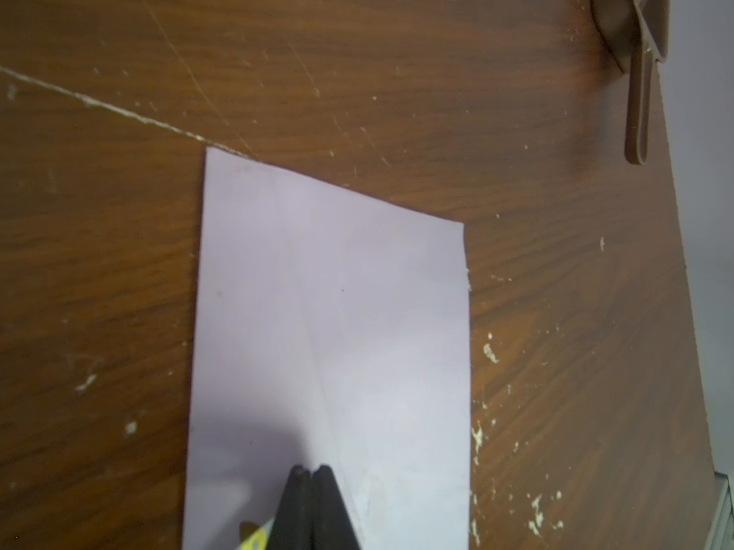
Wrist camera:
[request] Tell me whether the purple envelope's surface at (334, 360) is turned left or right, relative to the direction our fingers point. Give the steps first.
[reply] Normal (right, down, forward): (0.65, -0.10, -0.75)
Fingers: (-0.17, -0.42, 0.89)
Result: Right.
